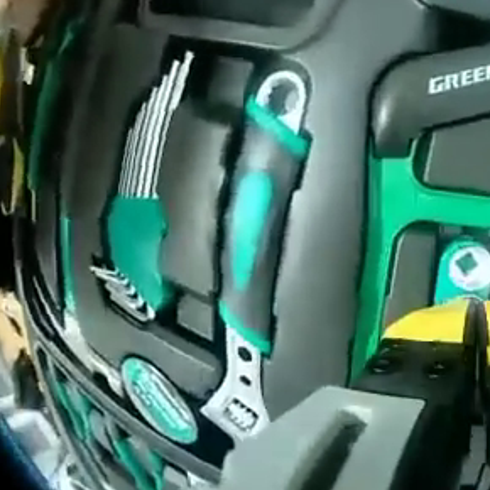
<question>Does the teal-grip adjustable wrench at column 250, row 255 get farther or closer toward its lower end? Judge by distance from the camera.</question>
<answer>Farther.</answer>
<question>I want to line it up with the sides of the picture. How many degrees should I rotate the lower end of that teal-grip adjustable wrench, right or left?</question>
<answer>Turn it right by 7 degrees.</answer>
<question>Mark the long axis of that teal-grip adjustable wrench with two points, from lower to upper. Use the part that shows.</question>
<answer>column 248, row 440 and column 292, row 72</answer>
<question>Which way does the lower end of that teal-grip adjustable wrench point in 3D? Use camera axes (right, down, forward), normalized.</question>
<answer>x=-0.18, y=0.94, z=0.29</answer>
